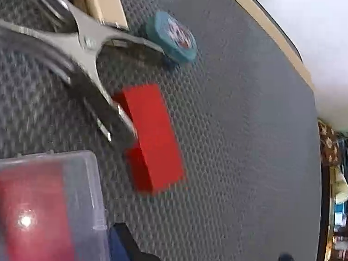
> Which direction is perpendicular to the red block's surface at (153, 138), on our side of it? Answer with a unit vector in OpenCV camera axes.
(0.72, -0.15, -0.68)
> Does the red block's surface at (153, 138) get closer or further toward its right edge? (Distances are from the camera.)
further
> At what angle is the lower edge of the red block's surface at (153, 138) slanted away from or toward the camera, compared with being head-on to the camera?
10° toward
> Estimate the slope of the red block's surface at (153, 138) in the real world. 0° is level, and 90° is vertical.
2°
